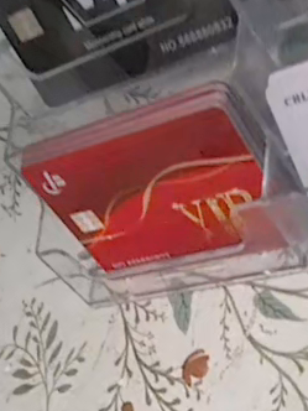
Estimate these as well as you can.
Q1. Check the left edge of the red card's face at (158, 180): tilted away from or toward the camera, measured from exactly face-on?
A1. Away from the camera

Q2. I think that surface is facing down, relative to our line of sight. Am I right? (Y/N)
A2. Y

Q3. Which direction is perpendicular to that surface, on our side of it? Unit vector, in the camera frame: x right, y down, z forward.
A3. (-0.40, 0.66, -0.64)

